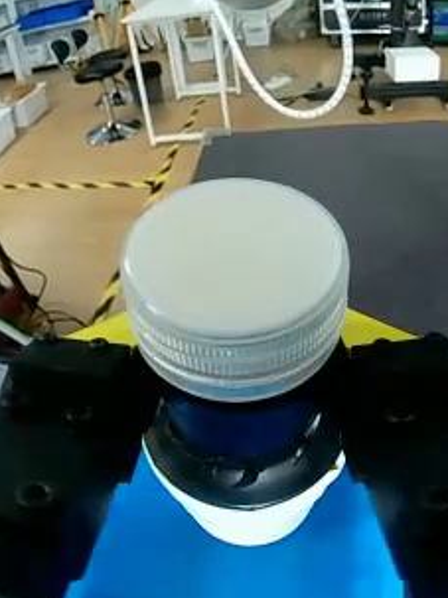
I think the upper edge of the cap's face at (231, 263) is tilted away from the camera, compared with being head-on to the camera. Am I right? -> Yes
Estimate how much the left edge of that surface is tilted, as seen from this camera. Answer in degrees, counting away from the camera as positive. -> 4
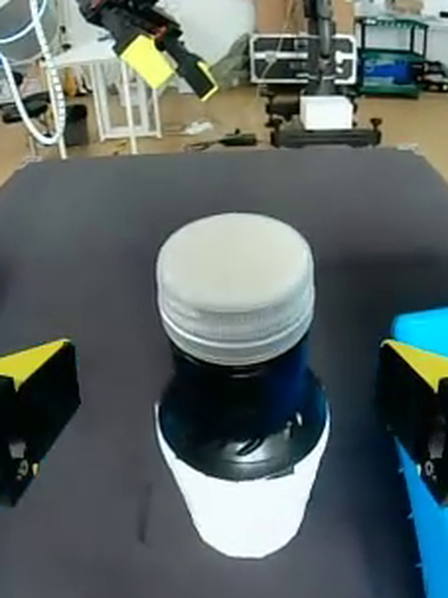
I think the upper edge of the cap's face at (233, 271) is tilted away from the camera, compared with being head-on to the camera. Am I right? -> Yes
